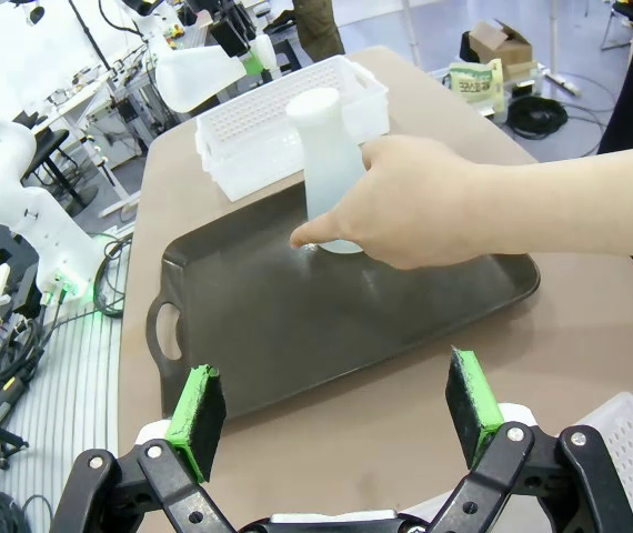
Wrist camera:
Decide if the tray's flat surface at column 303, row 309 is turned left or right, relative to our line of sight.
Left
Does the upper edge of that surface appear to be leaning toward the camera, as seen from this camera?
No
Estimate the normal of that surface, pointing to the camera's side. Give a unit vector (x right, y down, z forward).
[-0.31, -0.61, -0.73]
